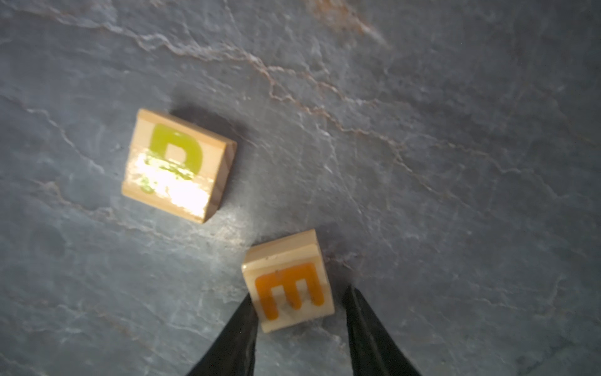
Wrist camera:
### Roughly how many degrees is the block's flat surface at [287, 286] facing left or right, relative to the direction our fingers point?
0 degrees

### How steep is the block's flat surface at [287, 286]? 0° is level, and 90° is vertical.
1 degree

